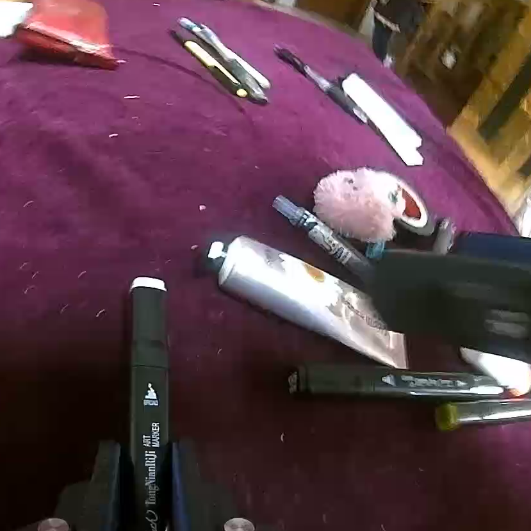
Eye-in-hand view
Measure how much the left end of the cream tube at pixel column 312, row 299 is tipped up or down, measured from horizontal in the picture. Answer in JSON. {"direction": "up", "degrees": 29}
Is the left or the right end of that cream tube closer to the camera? the left end
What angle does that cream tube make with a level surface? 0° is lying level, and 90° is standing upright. 6°
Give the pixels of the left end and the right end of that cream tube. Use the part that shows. column 209, row 247 and column 411, row 357
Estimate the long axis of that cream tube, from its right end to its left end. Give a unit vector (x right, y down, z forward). x=-0.86, y=-0.43, z=-0.28
